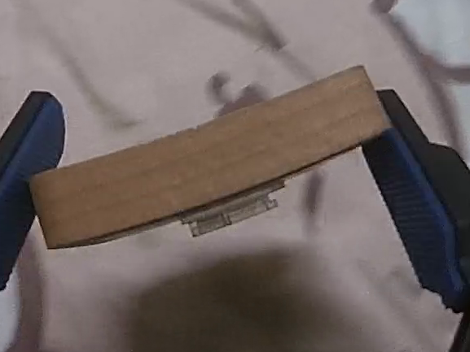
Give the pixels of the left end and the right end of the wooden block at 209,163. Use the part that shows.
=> 36,216 and 377,95
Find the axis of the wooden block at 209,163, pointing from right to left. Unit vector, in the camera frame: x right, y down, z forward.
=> (-0.93, 0.36, -0.10)
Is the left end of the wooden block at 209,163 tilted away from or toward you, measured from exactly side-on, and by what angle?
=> toward me by 4 degrees
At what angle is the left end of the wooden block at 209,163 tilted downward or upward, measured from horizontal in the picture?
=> downward by 20 degrees
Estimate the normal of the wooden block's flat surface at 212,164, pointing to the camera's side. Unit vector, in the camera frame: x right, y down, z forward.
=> (0.06, -0.13, -0.99)
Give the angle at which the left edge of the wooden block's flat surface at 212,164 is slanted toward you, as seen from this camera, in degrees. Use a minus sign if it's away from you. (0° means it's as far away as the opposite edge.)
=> 1
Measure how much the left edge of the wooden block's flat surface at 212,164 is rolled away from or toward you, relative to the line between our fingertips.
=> 0 degrees
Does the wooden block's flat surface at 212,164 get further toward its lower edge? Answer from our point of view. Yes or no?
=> no
